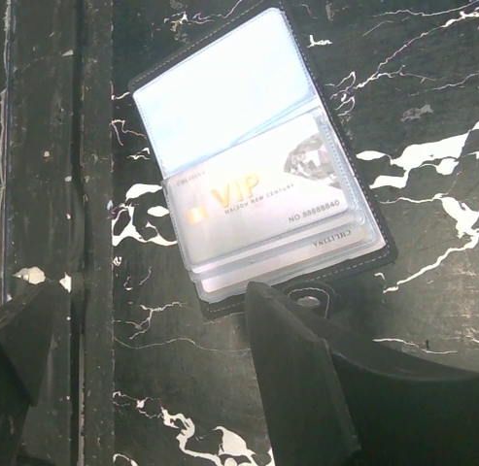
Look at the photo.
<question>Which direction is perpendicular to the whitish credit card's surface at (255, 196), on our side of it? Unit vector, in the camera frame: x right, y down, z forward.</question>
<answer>[-0.30, -0.12, -0.95]</answer>
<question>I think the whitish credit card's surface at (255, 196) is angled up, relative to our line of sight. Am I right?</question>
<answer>Yes.</answer>
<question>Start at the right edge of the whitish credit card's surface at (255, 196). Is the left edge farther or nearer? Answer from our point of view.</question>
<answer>Farther.</answer>
